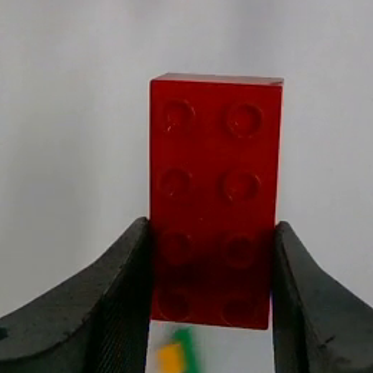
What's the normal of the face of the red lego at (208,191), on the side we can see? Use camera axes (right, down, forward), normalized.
(-0.16, 0.23, -0.96)

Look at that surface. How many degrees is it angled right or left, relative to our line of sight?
left by 7 degrees

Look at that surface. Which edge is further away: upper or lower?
lower

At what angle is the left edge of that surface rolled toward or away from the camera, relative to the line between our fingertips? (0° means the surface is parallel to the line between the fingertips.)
away by 4 degrees

